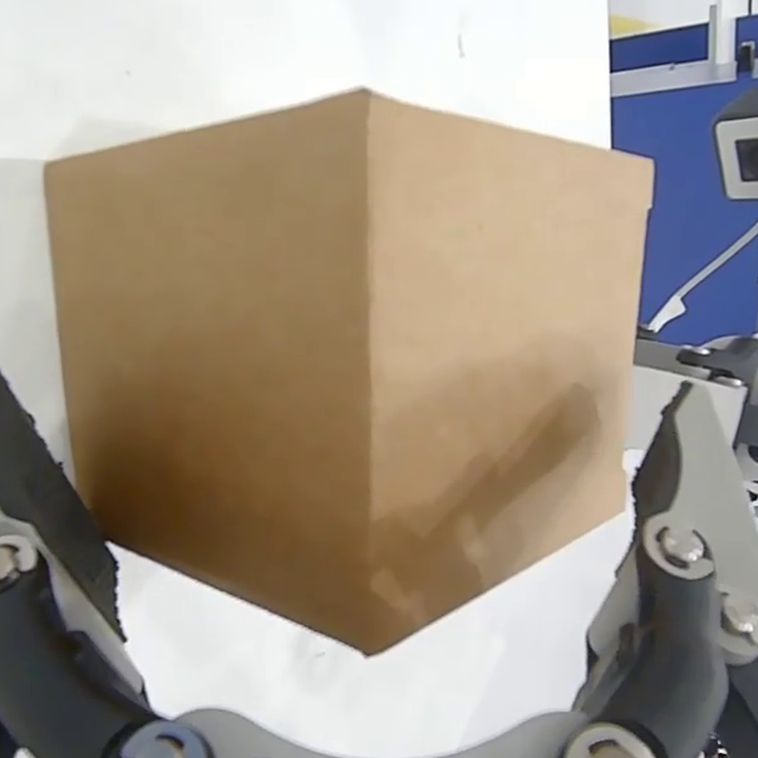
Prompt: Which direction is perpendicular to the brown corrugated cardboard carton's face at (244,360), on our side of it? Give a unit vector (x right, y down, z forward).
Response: [-0.52, 0.16, -0.84]

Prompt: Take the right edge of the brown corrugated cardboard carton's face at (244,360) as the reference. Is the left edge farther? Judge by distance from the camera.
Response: Yes.

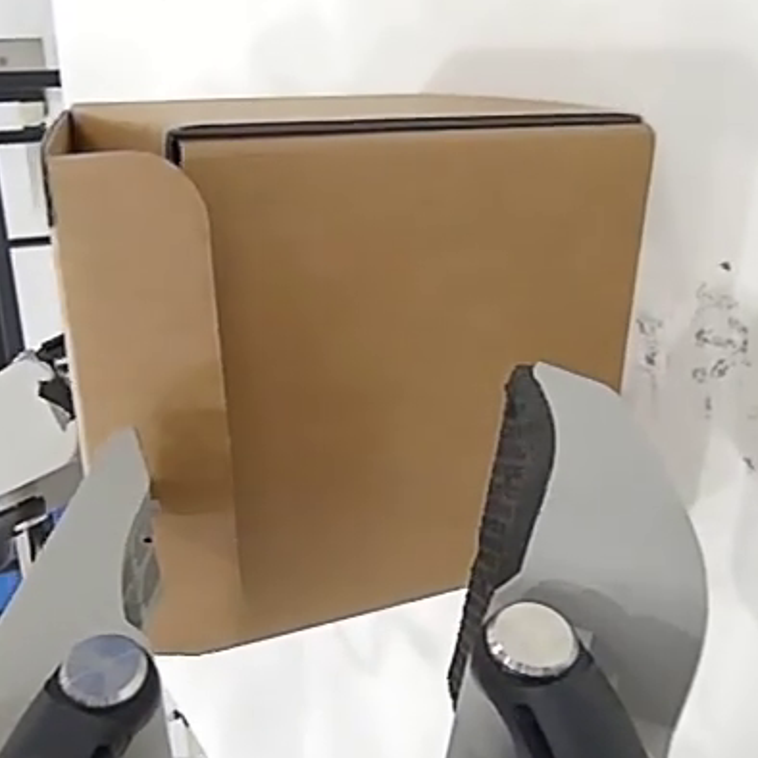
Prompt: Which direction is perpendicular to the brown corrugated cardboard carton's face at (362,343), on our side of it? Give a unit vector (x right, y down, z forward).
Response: [0.42, 0.36, -0.83]

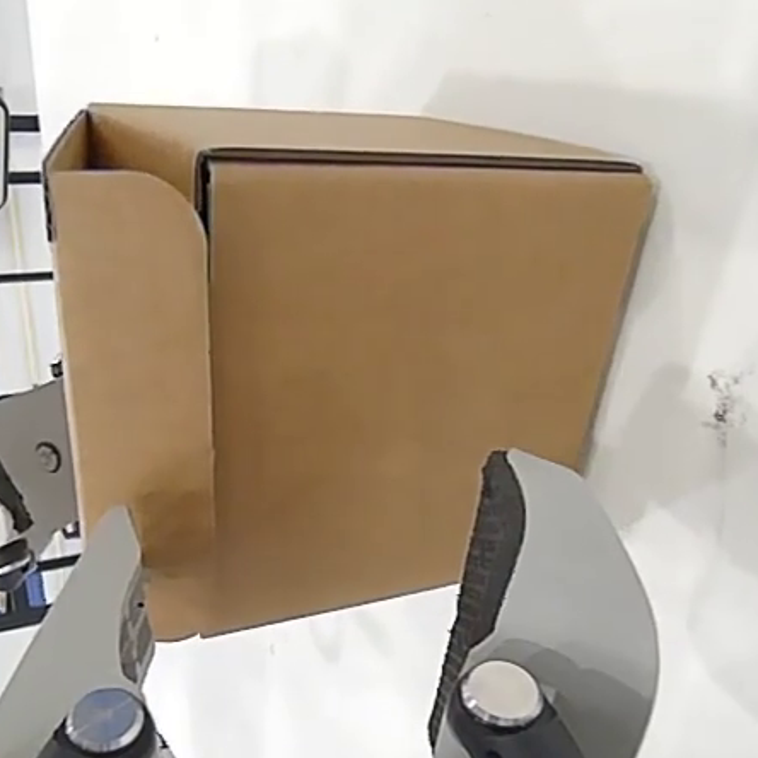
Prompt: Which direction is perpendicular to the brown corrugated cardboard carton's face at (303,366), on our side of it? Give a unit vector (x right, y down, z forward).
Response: [0.39, 0.39, -0.83]

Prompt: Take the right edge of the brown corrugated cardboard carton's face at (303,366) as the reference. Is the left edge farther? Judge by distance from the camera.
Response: No.

